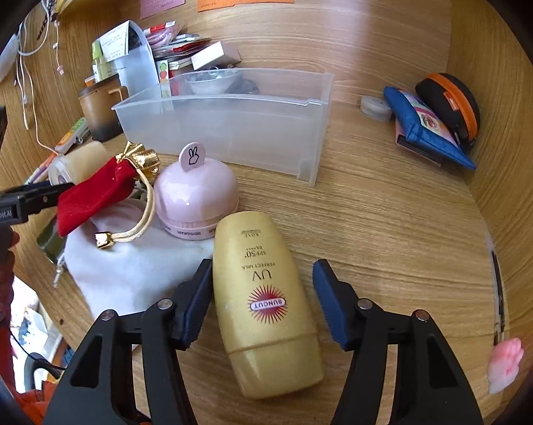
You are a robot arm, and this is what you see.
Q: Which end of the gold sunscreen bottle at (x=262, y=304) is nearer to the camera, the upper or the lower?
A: Lower
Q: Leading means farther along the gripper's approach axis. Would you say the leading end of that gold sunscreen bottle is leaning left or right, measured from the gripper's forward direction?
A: Left
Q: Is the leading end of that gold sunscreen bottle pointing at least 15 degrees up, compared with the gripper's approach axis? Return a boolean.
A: True
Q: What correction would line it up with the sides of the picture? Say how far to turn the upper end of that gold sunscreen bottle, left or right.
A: Turn it right by 13 degrees
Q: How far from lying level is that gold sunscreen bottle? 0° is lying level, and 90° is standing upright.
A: 2 degrees
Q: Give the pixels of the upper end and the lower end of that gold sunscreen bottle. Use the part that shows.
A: (x=242, y=211) and (x=285, y=393)
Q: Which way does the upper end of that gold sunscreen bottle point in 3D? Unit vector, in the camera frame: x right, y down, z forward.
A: [-0.22, -0.75, 0.63]
